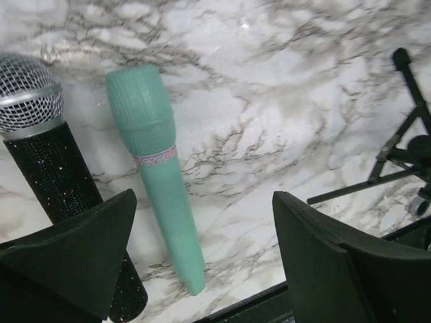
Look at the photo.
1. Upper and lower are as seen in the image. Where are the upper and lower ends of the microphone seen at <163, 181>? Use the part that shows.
<129, 67> and <198, 293>
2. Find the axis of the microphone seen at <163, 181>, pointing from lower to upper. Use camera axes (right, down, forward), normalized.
[-0.16, -0.88, -0.45]
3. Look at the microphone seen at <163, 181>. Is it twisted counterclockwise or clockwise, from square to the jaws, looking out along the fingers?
Counterclockwise
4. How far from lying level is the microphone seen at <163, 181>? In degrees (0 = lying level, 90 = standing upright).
4°
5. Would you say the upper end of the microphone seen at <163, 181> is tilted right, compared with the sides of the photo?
No
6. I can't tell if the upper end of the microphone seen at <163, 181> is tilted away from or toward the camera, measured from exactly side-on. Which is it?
Toward
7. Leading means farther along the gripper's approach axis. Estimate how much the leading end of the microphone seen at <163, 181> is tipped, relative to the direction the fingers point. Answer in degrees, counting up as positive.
68
